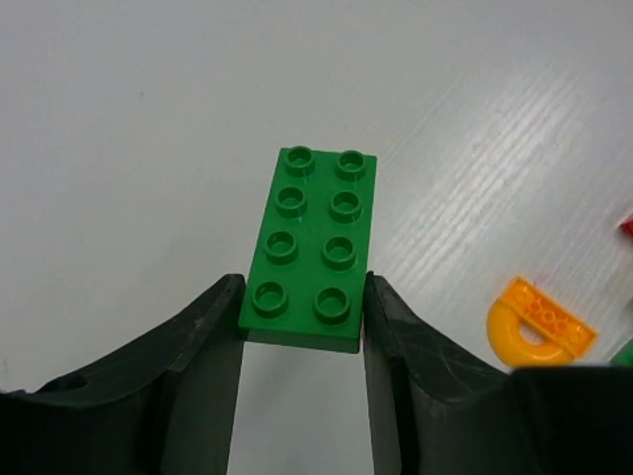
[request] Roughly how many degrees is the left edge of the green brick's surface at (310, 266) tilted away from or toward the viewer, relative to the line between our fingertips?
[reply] 1 degree toward the viewer.
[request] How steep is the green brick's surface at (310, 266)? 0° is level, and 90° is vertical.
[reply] 25 degrees.
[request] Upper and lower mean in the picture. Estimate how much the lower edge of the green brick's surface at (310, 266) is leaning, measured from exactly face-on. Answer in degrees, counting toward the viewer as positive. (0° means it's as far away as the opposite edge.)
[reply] 31
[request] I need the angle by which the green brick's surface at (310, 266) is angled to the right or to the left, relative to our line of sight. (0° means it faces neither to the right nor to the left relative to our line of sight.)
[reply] 1 degree to the left.
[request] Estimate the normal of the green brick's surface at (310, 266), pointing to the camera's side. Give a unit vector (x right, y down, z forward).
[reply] (0.00, -0.56, -0.83)
